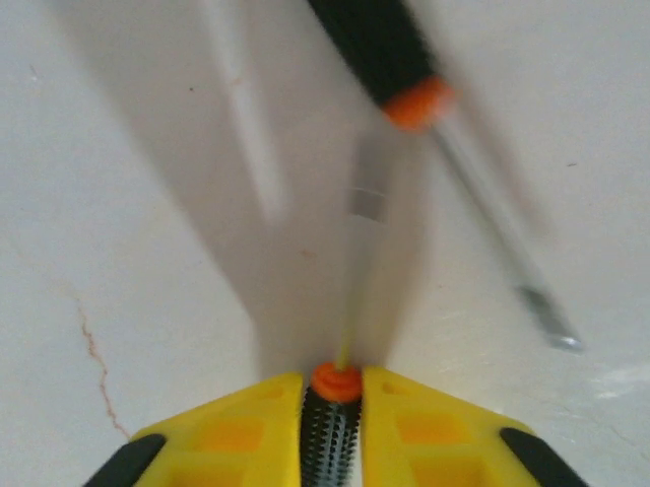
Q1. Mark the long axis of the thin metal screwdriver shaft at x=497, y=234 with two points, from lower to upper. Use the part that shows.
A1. x=571, y=353 and x=431, y=128

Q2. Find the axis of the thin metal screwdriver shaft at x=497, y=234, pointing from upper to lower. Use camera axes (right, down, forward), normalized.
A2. [0.56, 0.82, 0.10]

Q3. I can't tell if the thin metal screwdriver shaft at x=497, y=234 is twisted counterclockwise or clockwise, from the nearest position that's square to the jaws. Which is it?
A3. Counterclockwise.

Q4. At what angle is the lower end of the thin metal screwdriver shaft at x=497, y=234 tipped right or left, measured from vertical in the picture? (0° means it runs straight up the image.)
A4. 32° right.

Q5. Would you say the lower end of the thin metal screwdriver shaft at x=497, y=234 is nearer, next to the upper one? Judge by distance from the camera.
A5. No.

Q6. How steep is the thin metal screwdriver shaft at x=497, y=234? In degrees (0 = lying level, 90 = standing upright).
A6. 0°.

